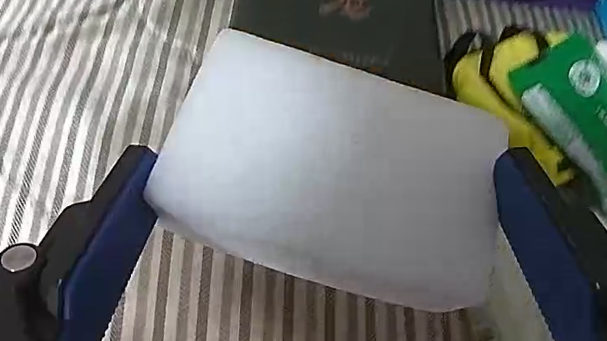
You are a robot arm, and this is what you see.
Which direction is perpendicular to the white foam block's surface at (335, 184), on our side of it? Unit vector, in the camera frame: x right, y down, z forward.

[0.10, -0.22, -0.97]

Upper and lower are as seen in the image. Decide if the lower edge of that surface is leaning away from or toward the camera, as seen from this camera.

toward

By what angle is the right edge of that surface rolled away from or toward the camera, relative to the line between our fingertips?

8 degrees away

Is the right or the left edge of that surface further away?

right

